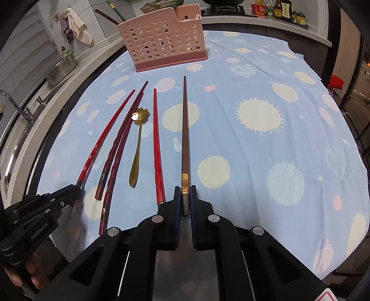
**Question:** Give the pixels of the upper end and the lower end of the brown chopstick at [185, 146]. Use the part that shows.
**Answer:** [185, 76] and [185, 217]

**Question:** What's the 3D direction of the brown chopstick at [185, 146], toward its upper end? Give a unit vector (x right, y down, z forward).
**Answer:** [0.00, -0.82, 0.58]

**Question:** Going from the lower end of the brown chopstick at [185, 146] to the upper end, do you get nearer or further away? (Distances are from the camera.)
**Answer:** Further away

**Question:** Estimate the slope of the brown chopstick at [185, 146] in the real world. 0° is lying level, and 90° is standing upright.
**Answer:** 3°

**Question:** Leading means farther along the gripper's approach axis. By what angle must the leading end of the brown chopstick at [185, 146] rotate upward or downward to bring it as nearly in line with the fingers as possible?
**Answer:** Turn it down by 42°

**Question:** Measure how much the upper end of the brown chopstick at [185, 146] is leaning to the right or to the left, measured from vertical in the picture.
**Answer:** 0°

